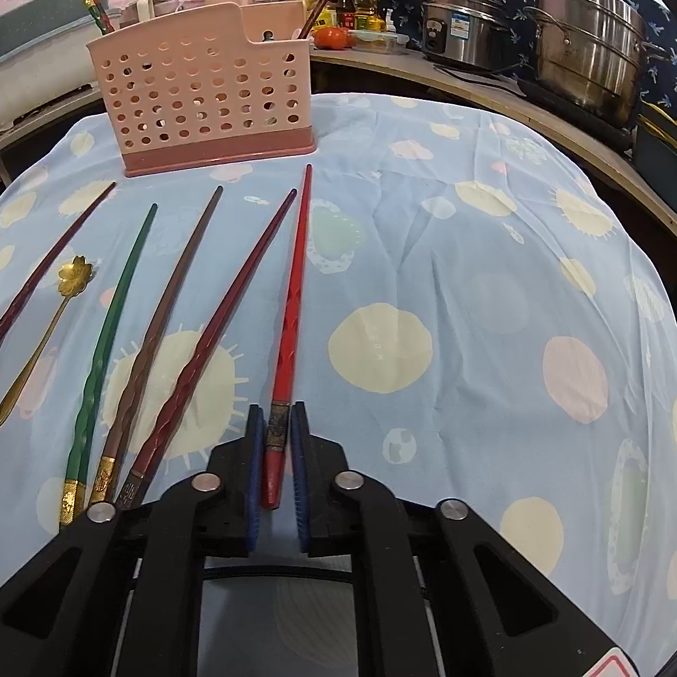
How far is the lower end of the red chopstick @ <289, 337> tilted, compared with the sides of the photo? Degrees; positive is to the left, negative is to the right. 7
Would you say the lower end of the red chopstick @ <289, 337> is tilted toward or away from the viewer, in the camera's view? Toward.
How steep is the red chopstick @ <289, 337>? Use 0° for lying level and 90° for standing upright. 0°.
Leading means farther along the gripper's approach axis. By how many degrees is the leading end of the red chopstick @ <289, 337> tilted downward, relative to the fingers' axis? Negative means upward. -38
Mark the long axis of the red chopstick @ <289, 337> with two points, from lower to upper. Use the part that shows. <267, 509> and <309, 164>
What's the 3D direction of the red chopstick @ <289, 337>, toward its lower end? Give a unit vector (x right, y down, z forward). x=-0.01, y=0.81, z=-0.59
